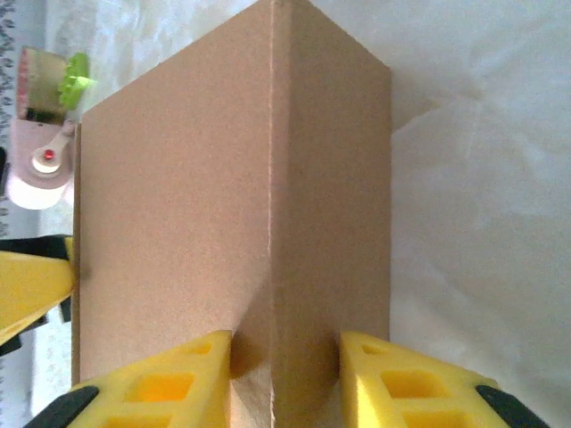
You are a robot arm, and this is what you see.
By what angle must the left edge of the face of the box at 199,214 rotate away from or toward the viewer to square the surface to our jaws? Turn it toward the viewer by 44 degrees.
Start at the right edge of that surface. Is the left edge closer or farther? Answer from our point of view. Farther.
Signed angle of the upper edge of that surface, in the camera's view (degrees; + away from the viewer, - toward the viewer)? 3
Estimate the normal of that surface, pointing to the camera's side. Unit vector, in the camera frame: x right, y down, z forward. x=-0.69, y=-0.03, z=-0.72
